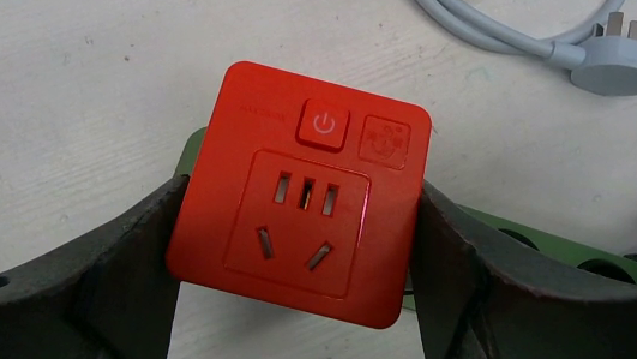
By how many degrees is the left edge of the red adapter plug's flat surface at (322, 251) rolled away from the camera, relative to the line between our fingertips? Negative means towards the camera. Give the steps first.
Normal (right, down, forward): (0.05, -0.15, -0.99)
Line between the fingertips: (1.00, 0.00, 0.00)
Result: -3
